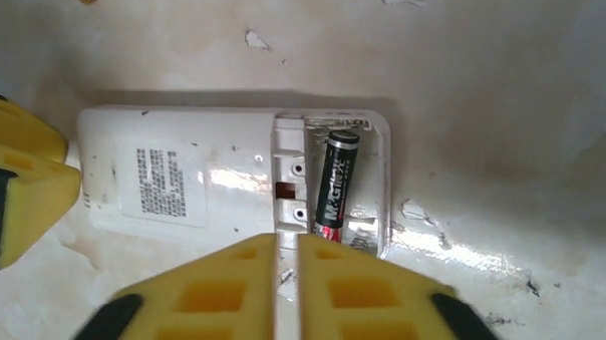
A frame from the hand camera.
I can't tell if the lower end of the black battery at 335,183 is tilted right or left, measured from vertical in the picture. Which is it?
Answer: left
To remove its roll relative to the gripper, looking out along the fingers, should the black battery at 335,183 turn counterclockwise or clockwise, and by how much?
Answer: turn it counterclockwise by 10°
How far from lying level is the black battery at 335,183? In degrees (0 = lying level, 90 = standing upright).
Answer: 2°
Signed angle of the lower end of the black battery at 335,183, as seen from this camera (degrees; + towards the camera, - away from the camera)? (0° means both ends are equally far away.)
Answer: -22
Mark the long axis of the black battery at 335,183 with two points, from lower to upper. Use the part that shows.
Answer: 324,238 and 346,130
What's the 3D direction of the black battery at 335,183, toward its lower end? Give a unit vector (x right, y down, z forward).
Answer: [-0.17, 0.92, 0.35]
